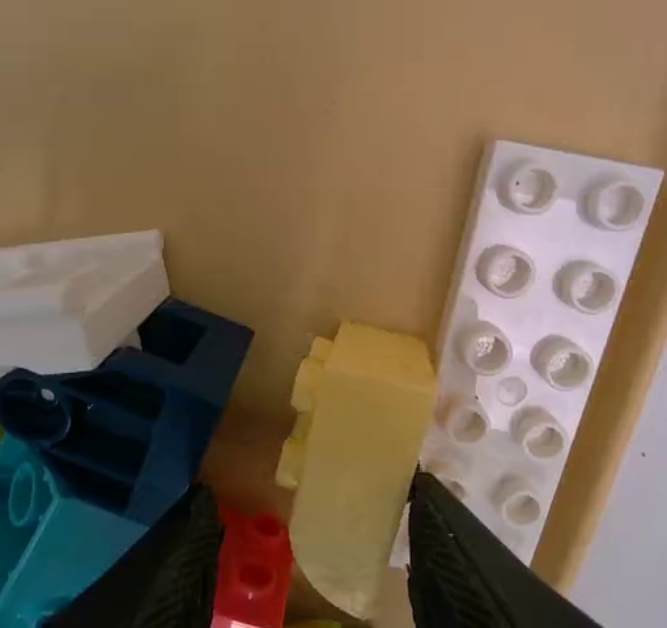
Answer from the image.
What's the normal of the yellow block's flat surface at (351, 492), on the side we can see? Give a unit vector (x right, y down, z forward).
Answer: [-0.05, 0.21, -0.98]
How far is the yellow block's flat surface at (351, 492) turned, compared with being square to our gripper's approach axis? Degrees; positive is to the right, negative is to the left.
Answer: -5
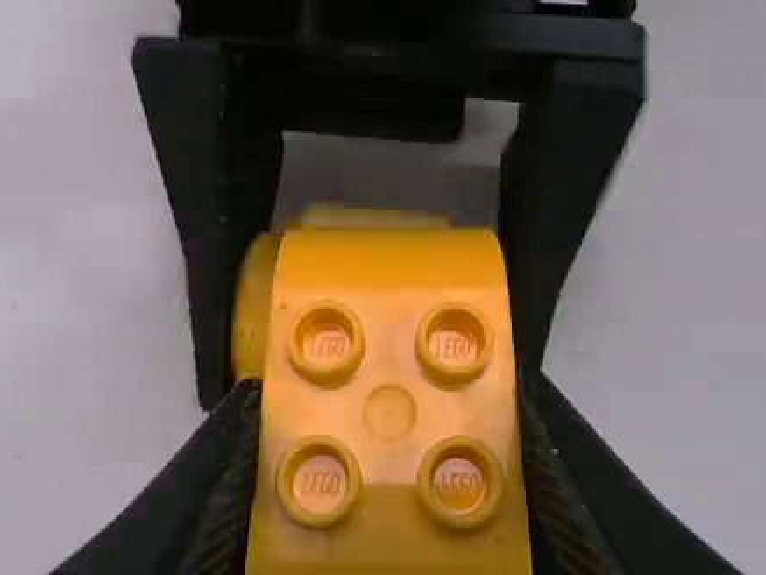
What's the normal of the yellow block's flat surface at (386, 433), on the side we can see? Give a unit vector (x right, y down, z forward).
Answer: [0.00, -0.33, -0.94]
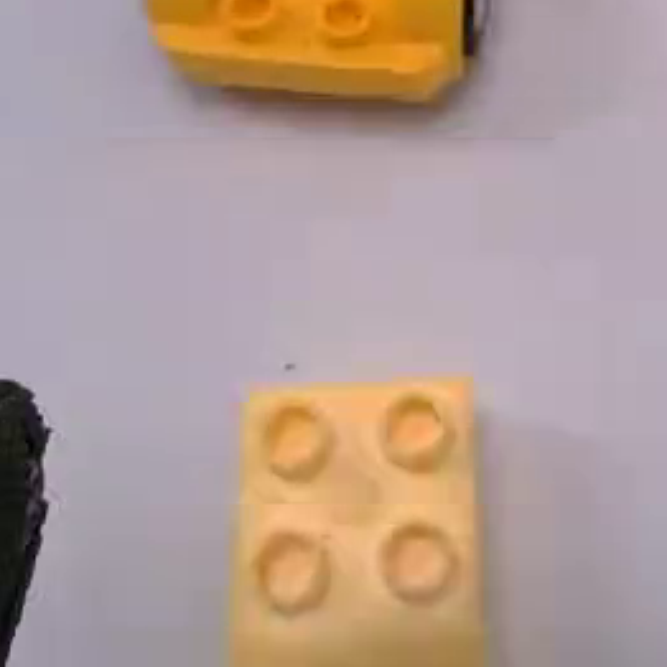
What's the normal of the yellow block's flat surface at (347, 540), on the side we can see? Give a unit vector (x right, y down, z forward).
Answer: [-0.09, -0.40, -0.91]
